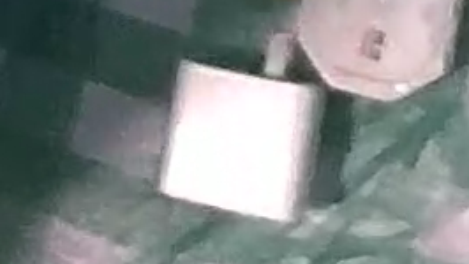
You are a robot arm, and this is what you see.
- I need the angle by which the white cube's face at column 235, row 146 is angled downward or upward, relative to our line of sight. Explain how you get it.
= Normal (right, down, forward): x=-0.29, y=0.10, z=-0.95
Result: 7° downward
